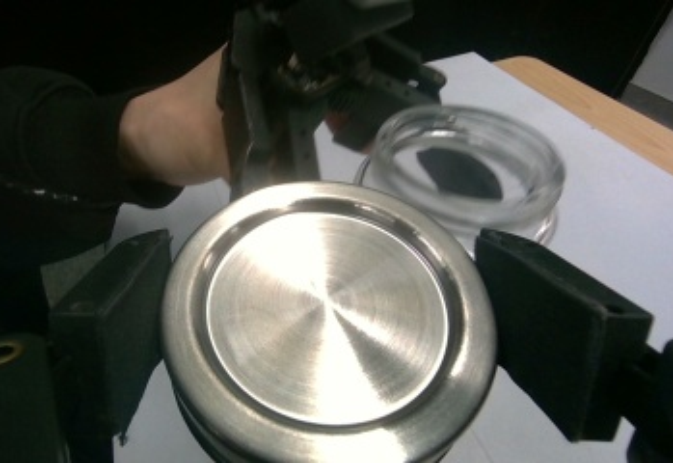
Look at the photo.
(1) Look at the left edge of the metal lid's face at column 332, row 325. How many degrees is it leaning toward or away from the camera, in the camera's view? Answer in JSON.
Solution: {"direction": "toward", "degrees": 6}
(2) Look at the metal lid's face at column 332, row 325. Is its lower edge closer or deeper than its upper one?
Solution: closer
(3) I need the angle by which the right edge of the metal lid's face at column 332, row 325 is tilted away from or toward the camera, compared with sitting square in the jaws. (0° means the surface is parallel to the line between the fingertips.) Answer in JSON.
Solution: {"direction": "none", "degrees": 0}
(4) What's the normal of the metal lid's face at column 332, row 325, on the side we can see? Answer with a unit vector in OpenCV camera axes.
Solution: x=0.10, y=-0.54, z=-0.84
